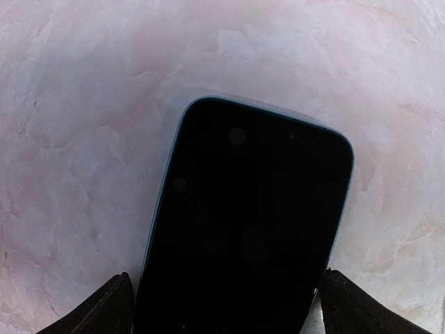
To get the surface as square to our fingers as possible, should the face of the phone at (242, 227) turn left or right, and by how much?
0 degrees
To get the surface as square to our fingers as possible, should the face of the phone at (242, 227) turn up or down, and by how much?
turn it 30 degrees down
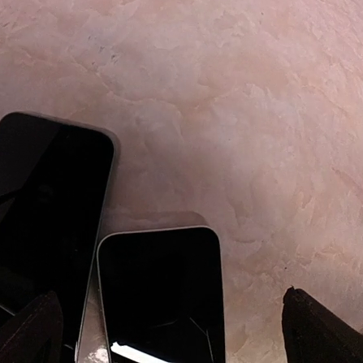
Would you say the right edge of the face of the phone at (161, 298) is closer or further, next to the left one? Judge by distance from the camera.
further
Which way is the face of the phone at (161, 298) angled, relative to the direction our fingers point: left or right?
right
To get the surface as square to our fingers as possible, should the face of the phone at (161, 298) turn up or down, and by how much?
turn it 37 degrees down
